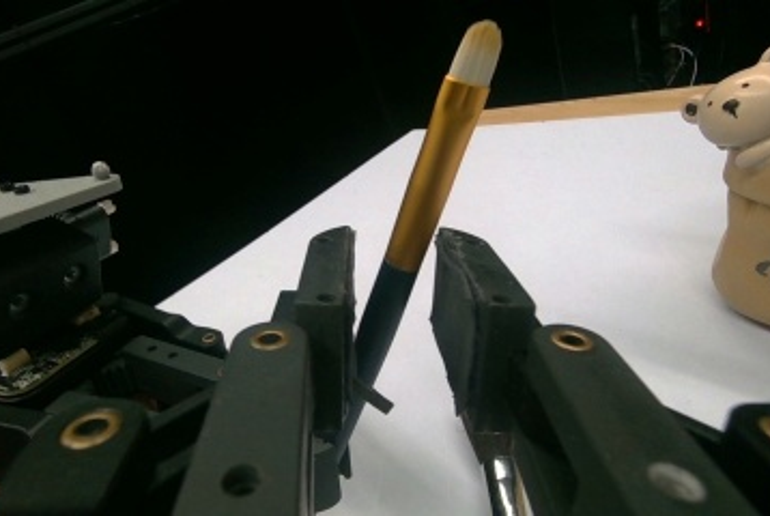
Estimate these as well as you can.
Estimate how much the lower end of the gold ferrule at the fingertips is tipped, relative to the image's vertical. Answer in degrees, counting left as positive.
21
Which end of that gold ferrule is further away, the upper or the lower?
Lower.
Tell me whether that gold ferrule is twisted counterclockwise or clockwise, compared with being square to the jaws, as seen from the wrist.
Clockwise.
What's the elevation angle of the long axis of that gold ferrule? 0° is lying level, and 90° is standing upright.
51°.
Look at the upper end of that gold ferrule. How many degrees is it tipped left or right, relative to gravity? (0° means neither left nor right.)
39° right.
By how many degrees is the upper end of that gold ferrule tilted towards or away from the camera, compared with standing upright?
0°.
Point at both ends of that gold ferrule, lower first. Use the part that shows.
x=398, y=268 and x=468, y=81
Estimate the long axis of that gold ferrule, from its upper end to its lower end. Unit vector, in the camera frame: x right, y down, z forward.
(-0.30, 0.84, 0.46)
